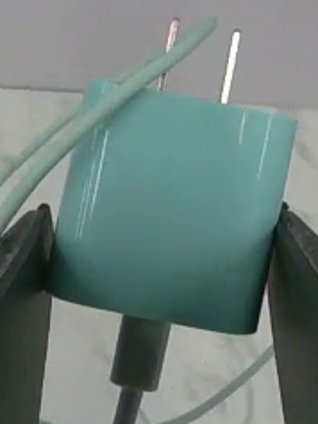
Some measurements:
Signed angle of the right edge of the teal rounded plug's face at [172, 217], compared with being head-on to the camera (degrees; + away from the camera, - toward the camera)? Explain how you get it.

Normal (right, down, forward): (0.01, 0.07, -1.00)
Result: 2

